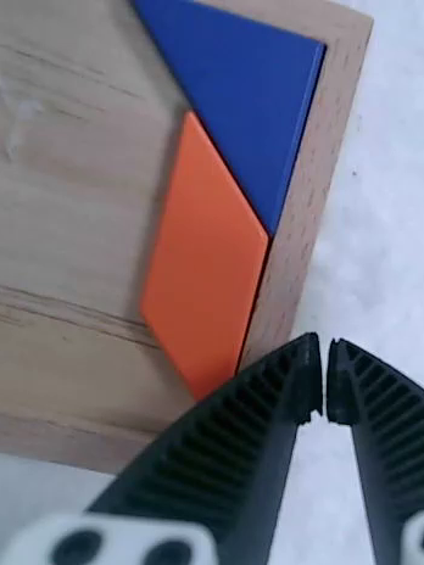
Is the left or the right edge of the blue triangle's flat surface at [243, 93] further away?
left

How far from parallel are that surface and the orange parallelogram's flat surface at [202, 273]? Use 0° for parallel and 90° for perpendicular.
2 deg

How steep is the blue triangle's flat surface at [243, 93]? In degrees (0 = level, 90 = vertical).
4 deg

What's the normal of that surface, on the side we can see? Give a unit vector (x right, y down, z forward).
x=-0.21, y=-0.01, z=-0.98

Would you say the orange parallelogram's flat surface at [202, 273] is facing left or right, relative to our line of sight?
left

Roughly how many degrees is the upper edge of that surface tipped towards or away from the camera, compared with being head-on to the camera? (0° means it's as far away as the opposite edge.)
0 deg

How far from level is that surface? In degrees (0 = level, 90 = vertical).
6 deg

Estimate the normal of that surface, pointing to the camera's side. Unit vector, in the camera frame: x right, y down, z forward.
x=-0.23, y=0.01, z=-0.97

